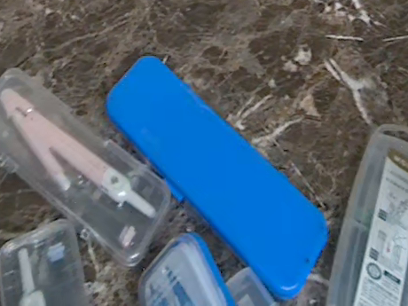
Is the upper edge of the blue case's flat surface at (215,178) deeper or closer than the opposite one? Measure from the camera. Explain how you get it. Normal (right, down, forward): (0.10, -0.36, -0.93)
Result: deeper
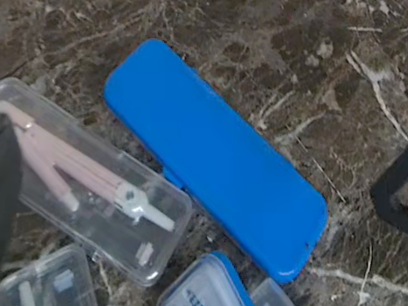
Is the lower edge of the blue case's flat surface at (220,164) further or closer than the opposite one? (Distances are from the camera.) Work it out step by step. Normal (right, down, forward): (0.13, -0.29, -0.95)
Result: closer
